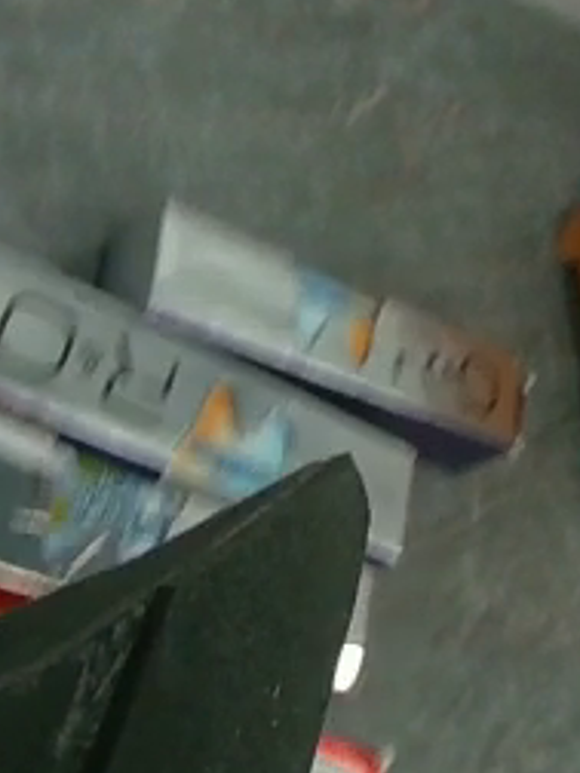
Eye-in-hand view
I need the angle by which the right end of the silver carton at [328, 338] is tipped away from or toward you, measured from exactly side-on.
32° away from me.

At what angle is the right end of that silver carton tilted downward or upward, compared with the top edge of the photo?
26° downward.

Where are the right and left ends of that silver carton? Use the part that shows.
[523, 430] and [116, 236]

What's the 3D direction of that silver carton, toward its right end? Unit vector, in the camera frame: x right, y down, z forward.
[0.78, 0.36, 0.51]

